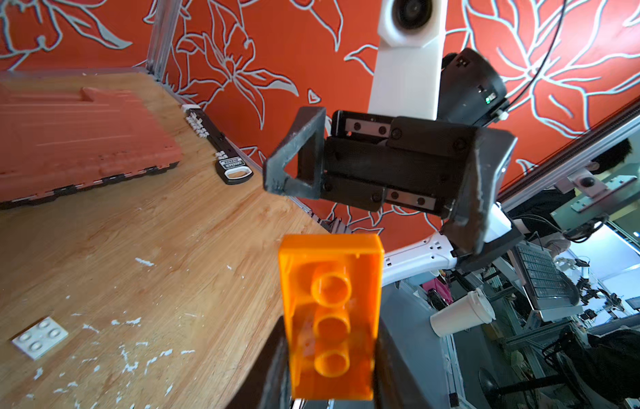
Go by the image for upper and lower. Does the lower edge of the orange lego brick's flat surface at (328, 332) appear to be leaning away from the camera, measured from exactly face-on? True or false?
true

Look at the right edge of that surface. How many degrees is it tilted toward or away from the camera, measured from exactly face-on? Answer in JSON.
{"direction": "toward", "degrees": 1}

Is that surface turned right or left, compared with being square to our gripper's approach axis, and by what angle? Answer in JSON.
{"direction": "none", "degrees": 0}

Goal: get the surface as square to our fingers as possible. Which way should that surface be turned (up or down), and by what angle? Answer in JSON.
{"turn": "down", "degrees": 16}

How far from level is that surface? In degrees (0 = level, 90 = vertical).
67 degrees

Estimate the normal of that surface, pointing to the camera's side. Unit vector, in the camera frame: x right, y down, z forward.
(-0.05, 0.22, -0.97)

